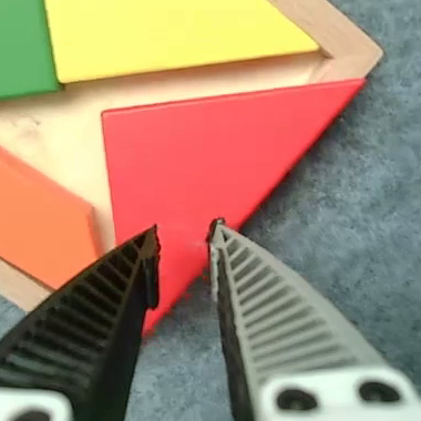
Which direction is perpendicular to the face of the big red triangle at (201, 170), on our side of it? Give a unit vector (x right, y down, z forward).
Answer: (-0.05, 0.36, -0.93)
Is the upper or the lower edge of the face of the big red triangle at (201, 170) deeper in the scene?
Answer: lower
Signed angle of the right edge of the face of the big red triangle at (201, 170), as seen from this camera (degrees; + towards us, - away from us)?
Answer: 4
